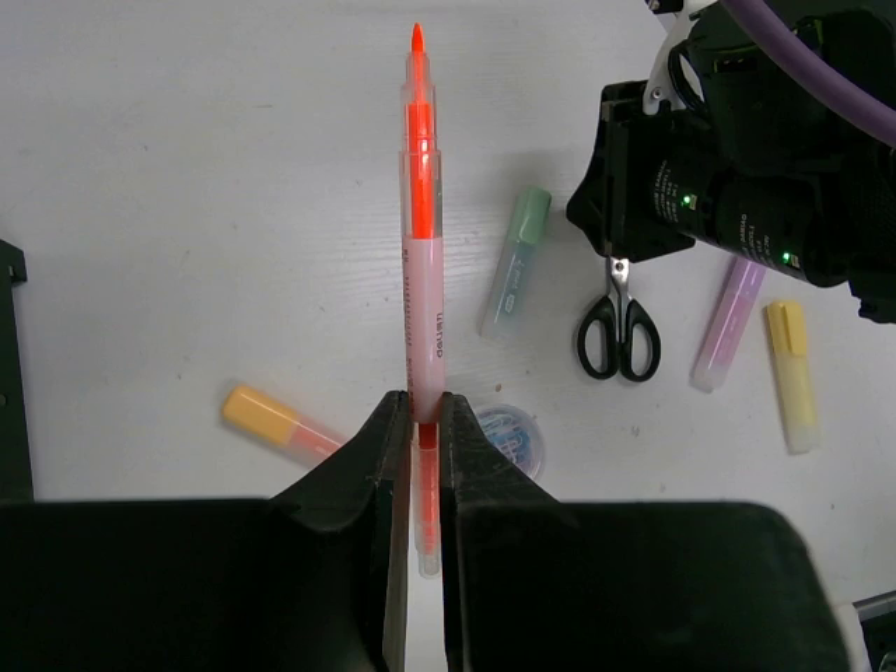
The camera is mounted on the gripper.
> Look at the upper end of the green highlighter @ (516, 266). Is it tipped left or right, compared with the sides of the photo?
Right
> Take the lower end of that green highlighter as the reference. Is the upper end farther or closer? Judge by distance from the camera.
Farther
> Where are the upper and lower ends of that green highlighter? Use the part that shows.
(539, 188) and (493, 340)
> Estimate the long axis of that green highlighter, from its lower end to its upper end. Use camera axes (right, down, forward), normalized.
x=0.30, y=-0.95, z=0.12
